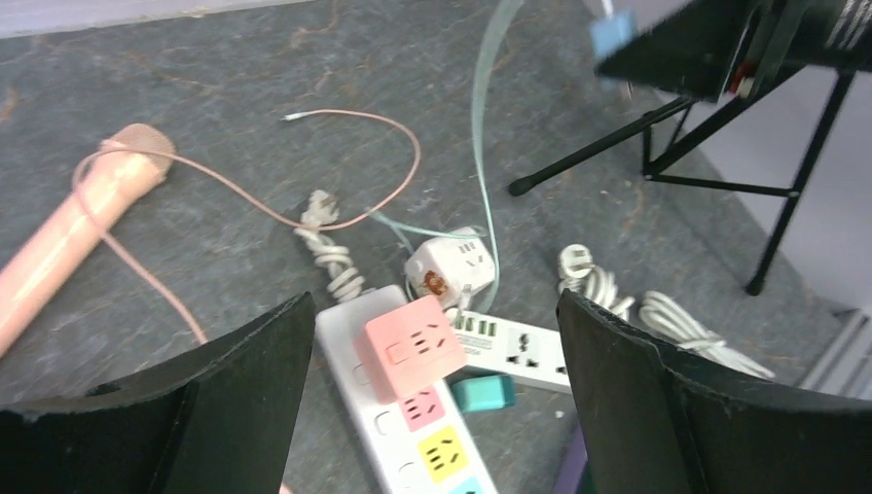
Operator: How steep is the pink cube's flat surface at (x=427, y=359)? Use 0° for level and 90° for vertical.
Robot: 1°
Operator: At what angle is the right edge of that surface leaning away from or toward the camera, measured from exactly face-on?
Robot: 17° away
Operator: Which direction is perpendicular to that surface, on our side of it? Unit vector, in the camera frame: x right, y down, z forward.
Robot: (0.31, -0.38, -0.87)
